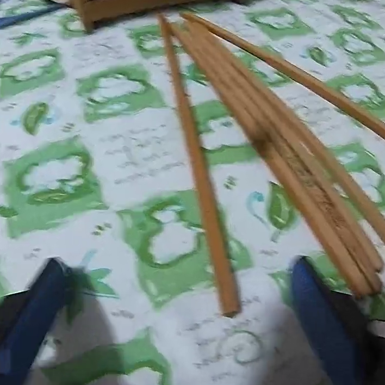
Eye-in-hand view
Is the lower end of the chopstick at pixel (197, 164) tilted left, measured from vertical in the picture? no
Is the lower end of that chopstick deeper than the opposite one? no
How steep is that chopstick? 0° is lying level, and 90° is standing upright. 1°
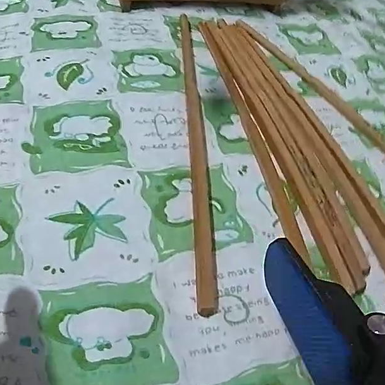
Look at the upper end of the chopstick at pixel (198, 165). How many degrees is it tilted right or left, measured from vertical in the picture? left by 5°
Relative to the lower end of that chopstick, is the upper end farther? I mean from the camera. yes
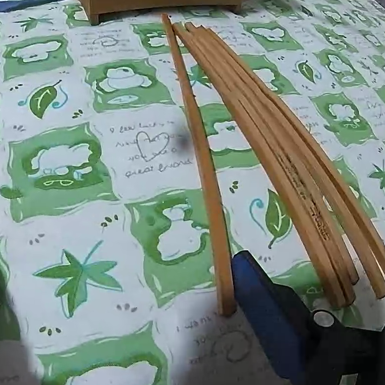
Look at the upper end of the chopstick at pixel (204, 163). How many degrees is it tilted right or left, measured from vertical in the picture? left by 12°
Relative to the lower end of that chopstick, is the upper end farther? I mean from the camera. yes
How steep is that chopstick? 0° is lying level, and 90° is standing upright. 0°
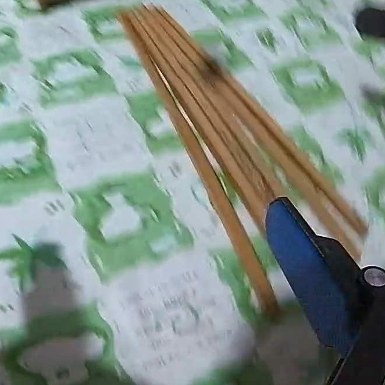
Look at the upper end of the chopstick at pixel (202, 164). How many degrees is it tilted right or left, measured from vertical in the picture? left by 27°
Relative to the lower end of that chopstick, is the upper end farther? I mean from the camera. yes
